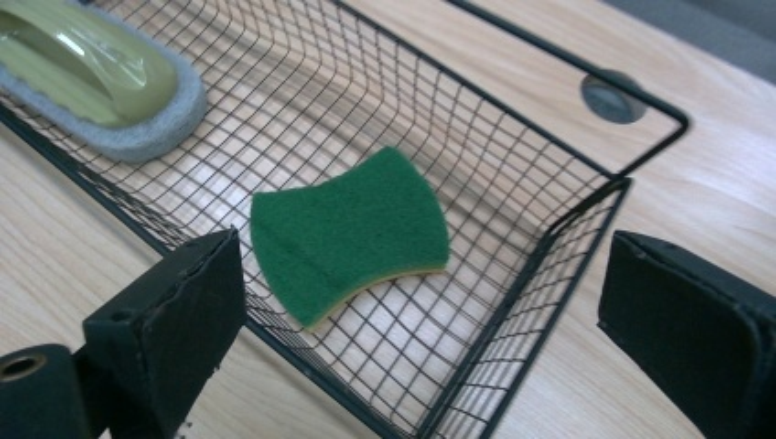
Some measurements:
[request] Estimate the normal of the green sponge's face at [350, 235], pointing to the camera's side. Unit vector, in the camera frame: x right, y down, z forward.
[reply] [0.04, -0.31, -0.95]
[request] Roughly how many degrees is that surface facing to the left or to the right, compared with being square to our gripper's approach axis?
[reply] Right by 2°
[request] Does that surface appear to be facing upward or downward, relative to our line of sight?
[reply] Up
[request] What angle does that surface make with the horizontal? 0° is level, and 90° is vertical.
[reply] 4°
